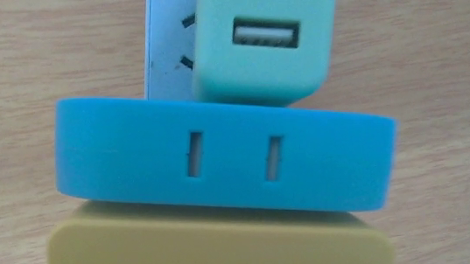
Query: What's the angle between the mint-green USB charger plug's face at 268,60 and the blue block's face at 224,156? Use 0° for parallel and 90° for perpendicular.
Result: 3 deg.
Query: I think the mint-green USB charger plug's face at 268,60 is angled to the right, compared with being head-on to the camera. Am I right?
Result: Yep.
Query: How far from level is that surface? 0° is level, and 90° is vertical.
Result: 2 deg.
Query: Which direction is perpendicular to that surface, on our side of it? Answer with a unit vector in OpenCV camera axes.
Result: [0.16, -0.03, -0.99]
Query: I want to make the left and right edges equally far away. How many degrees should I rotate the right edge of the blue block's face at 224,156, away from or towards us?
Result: Turn it 5 deg towards us.
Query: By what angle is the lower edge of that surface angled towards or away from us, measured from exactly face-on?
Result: 0 deg.
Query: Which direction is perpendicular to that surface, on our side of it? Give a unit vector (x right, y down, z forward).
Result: [0.12, -0.06, -0.99]
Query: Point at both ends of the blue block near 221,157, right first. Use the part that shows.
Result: 391,167 and 56,148
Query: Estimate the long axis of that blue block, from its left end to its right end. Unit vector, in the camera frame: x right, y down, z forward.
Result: [0.99, 0.07, 0.11]
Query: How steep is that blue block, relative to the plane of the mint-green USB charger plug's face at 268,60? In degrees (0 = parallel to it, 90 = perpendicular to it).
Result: 2 deg.
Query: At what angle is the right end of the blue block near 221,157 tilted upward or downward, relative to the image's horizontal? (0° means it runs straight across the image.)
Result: 3 deg downward.
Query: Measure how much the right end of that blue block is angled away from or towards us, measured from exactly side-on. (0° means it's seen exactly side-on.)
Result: 6 deg away from us.
